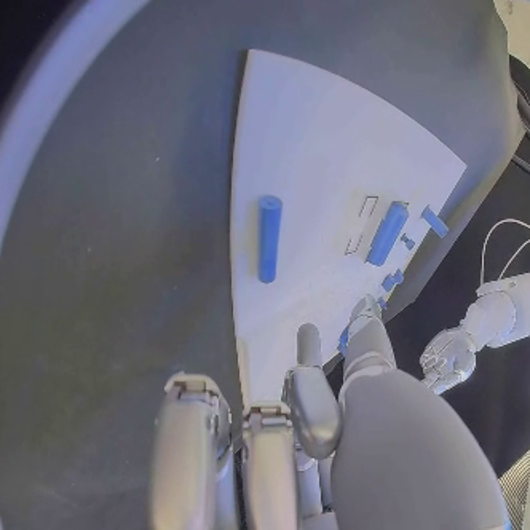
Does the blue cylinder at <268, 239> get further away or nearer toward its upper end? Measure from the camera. Nearer
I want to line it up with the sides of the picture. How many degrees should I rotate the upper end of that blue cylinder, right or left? Turn it left by 3 degrees
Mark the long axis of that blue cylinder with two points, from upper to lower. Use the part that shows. <271, 195> and <266, 283>
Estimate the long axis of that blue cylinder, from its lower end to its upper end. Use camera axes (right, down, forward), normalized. [0.02, -0.75, -0.66]
